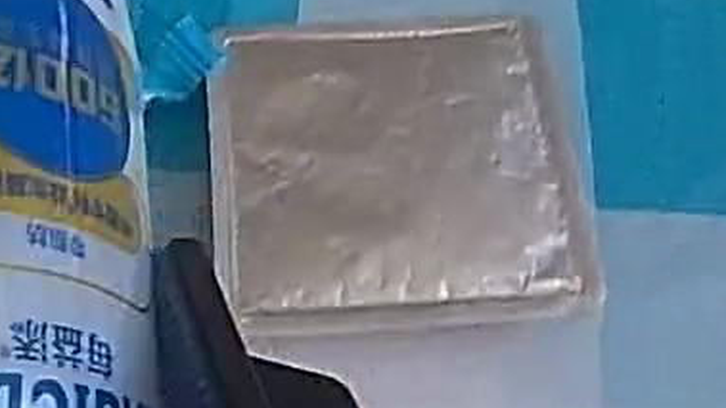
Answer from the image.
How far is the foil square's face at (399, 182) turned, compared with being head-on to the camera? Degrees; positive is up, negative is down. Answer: 34
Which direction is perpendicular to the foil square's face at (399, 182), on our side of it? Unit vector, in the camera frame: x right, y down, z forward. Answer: x=0.09, y=-0.54, z=-0.84
